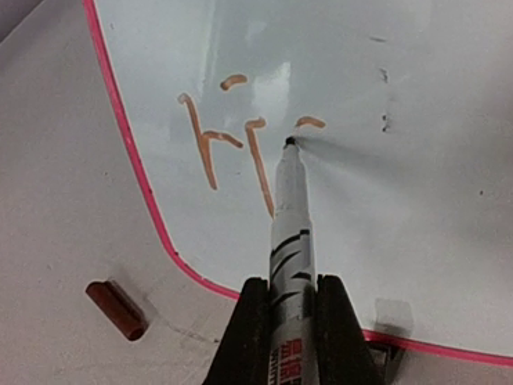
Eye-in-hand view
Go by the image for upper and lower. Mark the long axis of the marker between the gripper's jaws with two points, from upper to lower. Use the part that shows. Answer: (289, 137) and (293, 384)
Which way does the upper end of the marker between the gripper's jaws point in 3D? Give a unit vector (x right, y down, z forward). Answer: (0.05, -0.59, 0.80)
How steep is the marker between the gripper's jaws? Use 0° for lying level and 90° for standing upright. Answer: 29 deg
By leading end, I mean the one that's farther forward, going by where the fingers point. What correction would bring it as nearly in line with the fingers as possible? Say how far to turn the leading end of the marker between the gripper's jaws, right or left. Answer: turn it 1 deg right
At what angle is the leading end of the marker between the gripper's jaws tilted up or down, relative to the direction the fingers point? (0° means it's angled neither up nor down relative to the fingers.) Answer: 7 deg down
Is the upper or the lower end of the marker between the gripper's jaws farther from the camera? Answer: upper
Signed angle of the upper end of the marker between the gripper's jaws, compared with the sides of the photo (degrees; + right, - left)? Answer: -1
